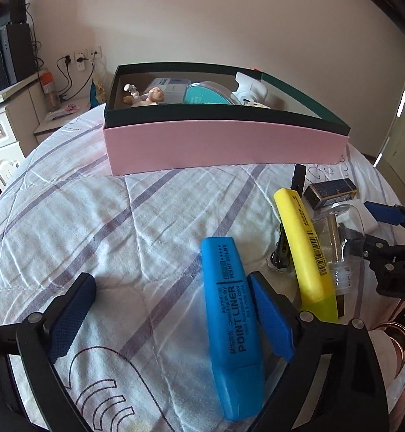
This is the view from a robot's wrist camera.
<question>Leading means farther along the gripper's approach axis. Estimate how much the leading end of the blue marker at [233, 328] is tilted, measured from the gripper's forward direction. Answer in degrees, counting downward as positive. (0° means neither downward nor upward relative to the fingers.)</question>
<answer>-30</answer>
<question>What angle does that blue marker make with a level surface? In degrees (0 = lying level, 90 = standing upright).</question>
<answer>7°.</answer>
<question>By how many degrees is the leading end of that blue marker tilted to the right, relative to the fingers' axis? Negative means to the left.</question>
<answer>-2</answer>
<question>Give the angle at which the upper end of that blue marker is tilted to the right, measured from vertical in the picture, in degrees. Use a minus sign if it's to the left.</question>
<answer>-9</answer>
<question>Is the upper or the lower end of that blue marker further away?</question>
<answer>Upper.</answer>
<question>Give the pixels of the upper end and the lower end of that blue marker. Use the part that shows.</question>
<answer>[215, 236] and [244, 419]</answer>
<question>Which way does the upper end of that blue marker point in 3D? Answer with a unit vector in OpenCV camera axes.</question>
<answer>(-0.15, -0.70, 0.70)</answer>
